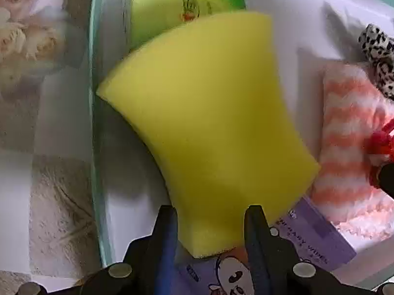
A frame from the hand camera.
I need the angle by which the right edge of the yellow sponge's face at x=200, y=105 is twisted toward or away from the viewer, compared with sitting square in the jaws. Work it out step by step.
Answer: Normal (right, down, forward): [0.22, 0.14, -0.97]
Line between the fingertips: [1.00, 0.01, -0.02]
Result: 14 degrees away
